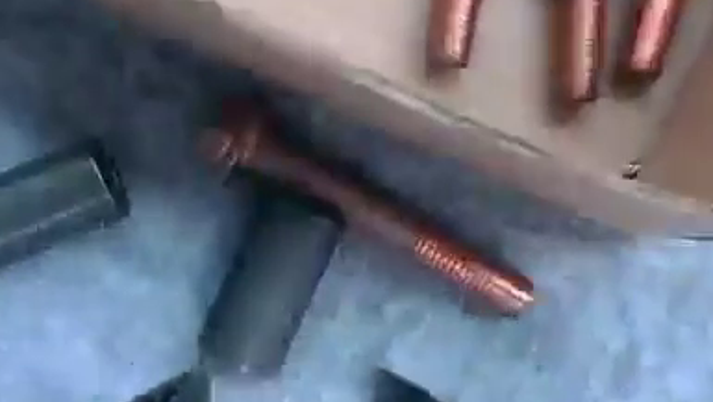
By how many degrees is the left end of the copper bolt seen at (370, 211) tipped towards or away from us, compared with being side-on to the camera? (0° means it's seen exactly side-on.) Away by 2°.
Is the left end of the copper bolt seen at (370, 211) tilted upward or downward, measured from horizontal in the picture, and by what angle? Up by 30°.
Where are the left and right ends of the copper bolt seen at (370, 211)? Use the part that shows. (214, 120) and (530, 305)
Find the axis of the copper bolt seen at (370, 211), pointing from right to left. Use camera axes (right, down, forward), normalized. (-0.86, -0.51, 0.05)
